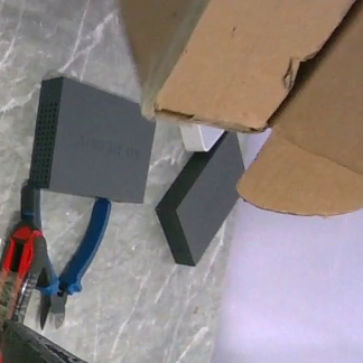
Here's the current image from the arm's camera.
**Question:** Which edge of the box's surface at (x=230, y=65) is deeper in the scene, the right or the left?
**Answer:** Right.

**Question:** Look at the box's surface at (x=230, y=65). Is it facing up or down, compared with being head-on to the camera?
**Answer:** Down.

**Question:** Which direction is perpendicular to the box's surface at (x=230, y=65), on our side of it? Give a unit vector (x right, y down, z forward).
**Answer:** x=0.17, y=0.41, z=-0.90

